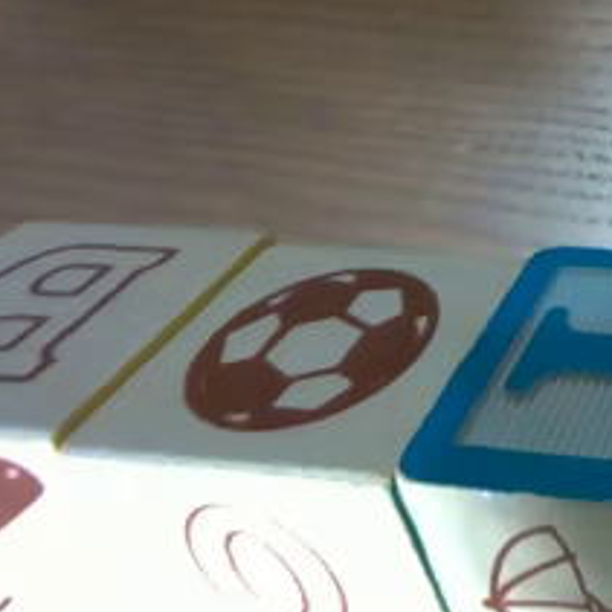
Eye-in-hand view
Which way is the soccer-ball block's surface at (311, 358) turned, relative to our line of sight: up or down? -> Up
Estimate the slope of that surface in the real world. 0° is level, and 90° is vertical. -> 75°
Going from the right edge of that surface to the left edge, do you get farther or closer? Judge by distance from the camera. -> Farther
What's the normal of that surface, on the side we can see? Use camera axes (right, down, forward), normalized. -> [-0.34, -0.76, -0.55]
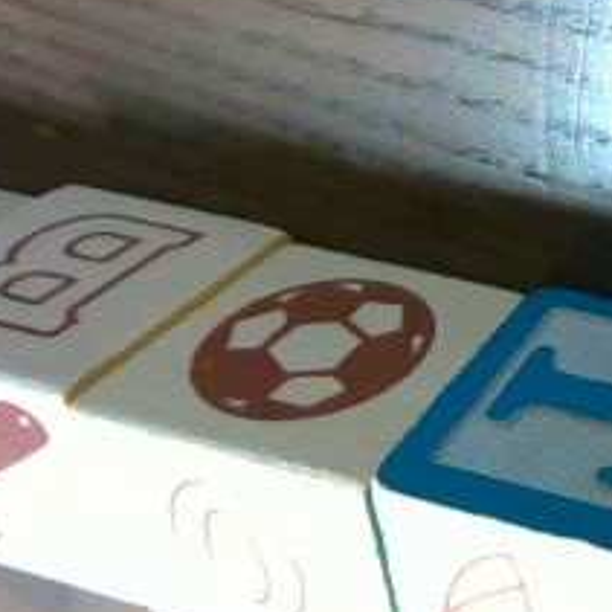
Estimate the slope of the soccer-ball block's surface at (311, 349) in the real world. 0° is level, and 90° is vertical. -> 85°
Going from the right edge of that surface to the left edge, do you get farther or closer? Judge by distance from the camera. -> Farther
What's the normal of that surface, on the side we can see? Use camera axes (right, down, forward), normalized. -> [-0.25, -0.75, -0.61]
